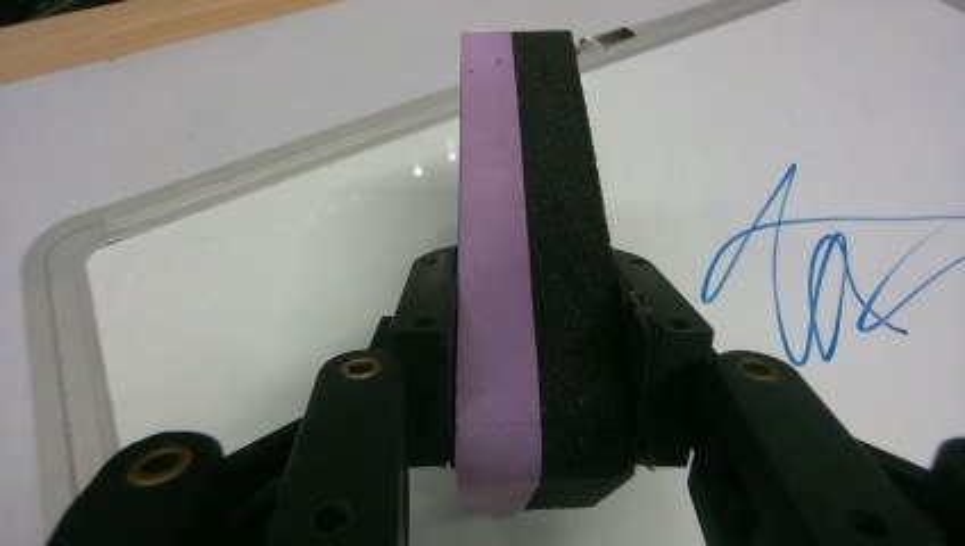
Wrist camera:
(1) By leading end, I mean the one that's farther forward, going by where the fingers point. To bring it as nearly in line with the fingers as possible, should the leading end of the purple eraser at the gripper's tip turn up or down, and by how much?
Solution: turn it 49 degrees down
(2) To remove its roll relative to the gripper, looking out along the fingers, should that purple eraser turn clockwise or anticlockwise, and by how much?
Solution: turn it 1 degree clockwise
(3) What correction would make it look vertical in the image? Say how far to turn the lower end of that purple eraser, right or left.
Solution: turn it 1 degree left
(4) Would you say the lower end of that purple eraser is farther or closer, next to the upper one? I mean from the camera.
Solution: closer
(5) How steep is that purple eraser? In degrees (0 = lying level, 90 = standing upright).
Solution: 9 degrees
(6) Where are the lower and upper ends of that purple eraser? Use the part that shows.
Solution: (499, 510) and (489, 33)
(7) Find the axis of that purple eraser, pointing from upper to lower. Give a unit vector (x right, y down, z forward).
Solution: [0.01, 0.92, -0.40]
